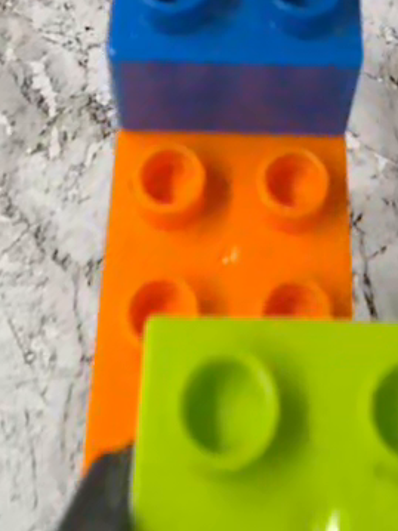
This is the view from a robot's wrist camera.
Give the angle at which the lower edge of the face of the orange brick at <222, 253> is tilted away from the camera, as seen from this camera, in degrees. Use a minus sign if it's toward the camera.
-16
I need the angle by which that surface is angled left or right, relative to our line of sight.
Left by 10 degrees
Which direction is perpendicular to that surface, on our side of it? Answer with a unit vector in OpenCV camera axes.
[-0.18, -0.27, -0.95]
